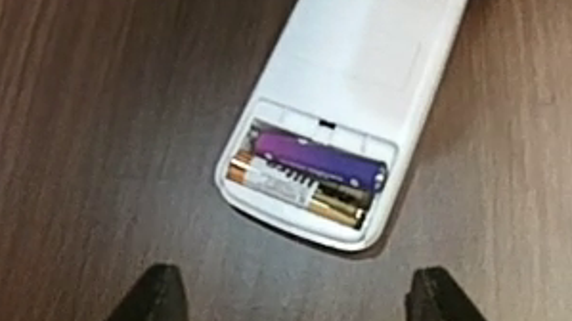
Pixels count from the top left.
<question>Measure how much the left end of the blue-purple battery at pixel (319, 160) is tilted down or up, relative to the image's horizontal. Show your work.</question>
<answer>Ends: left (254, 138); right (385, 181)
Result: up by 18°</answer>
